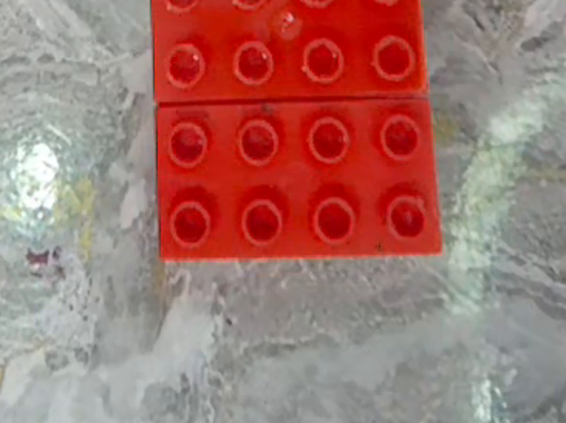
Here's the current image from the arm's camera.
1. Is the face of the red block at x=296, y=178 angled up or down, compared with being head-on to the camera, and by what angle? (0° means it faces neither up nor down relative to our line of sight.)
down by 5 degrees
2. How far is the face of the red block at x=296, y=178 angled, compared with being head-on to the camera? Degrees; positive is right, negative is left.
5
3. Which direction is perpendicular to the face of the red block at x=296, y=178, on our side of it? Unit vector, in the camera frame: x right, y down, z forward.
[0.07, 0.11, -0.99]
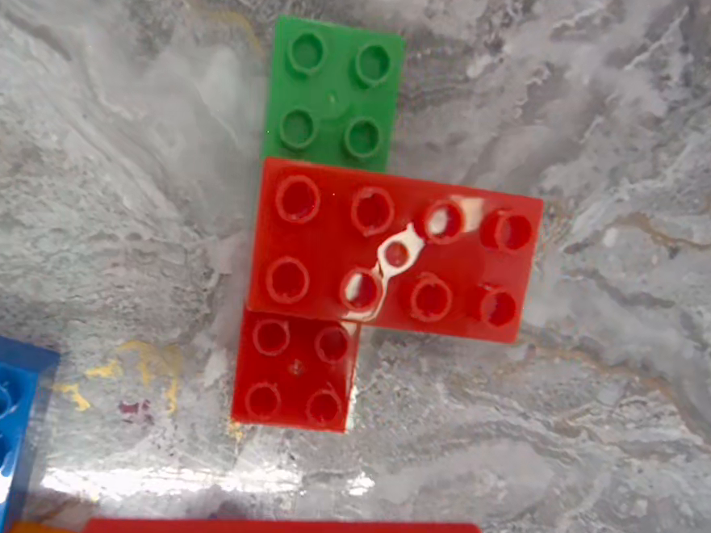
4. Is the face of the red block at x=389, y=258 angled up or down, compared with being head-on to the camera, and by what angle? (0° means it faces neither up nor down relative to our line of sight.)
down by 6 degrees
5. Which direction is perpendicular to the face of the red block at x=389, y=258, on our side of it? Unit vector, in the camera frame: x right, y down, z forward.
[0.24, 0.12, -0.96]
